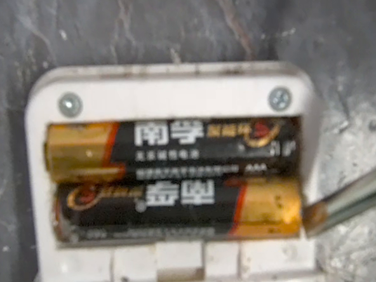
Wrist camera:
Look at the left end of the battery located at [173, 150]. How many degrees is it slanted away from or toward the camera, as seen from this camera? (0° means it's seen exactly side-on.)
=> 4 degrees toward.
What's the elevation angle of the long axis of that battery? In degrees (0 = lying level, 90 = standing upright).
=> 2 degrees.
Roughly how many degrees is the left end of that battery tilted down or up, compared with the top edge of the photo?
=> 2 degrees down.
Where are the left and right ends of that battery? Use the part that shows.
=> [45, 154] and [299, 146]
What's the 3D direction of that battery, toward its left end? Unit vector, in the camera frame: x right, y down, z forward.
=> x=-0.99, y=0.03, z=-0.10
